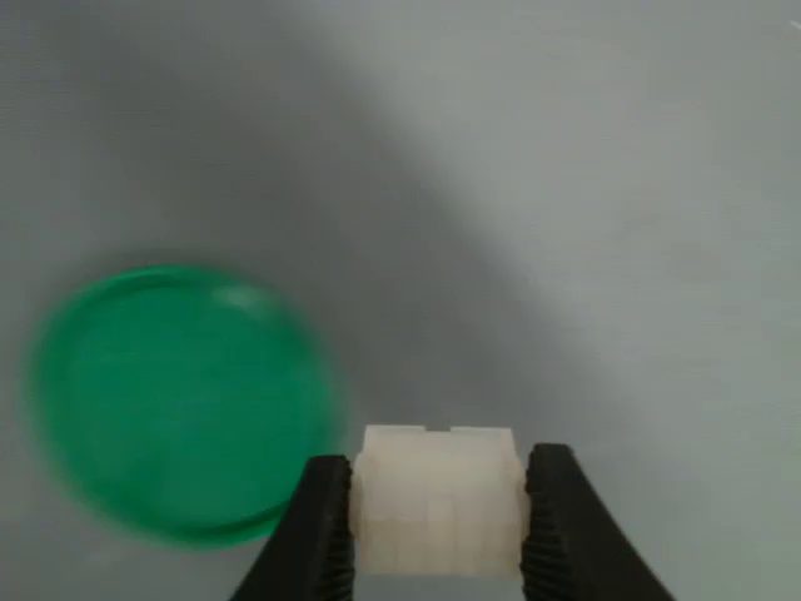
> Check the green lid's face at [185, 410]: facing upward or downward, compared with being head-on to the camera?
Downward.
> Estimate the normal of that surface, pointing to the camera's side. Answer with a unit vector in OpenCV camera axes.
[0.00, 0.34, -0.94]
